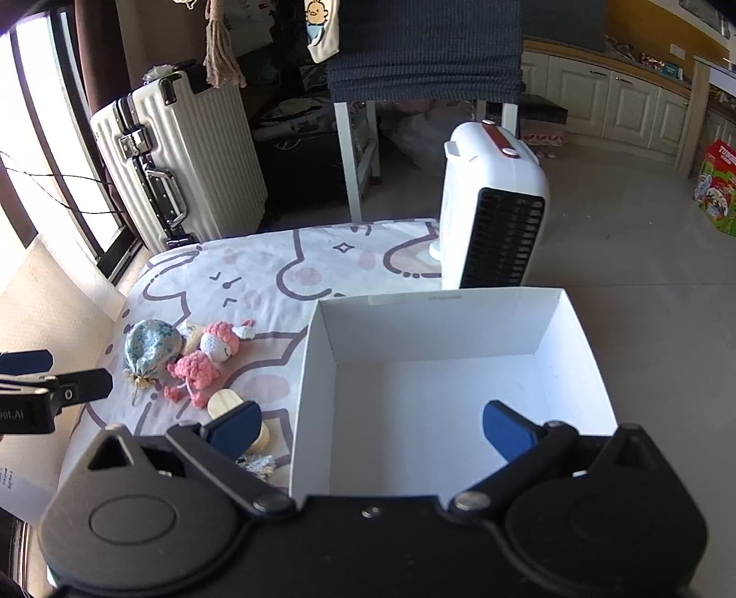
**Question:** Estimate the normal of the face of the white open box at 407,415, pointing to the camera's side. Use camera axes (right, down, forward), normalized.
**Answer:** [-0.08, -0.69, -0.72]

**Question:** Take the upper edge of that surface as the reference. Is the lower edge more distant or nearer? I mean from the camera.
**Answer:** nearer

